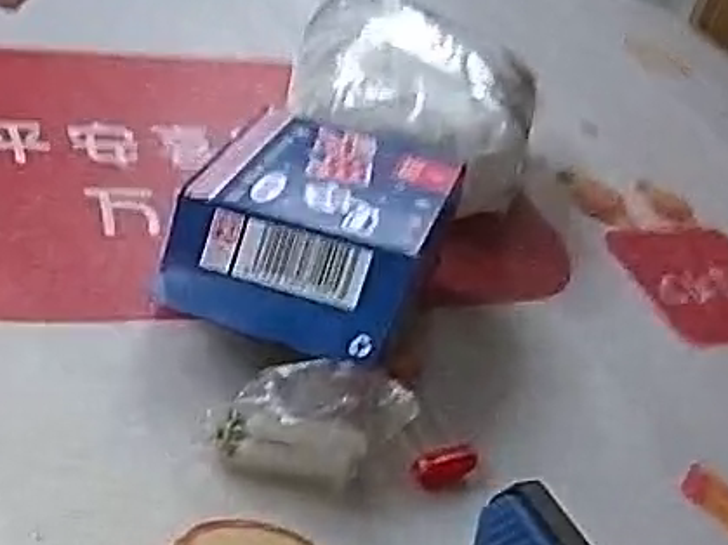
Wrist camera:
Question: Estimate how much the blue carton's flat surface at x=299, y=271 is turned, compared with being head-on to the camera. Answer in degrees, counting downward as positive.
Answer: -14

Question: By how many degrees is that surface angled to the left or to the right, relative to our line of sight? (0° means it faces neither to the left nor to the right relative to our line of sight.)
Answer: Left by 9 degrees.

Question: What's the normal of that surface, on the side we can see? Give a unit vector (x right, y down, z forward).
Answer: (-0.10, -0.24, -0.97)

